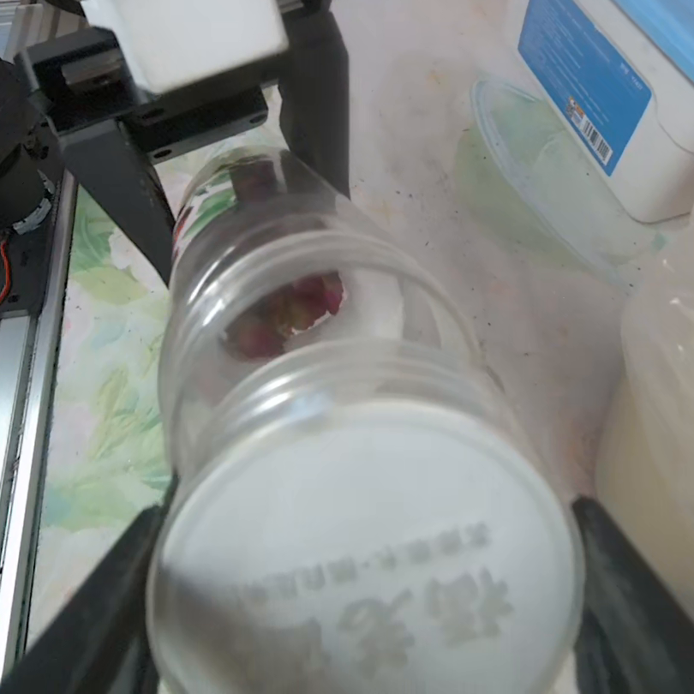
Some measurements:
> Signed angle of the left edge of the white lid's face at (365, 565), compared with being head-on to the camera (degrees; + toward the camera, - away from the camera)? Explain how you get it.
Normal (right, down, forward): (0.06, 0.38, -0.92)
Result: 7
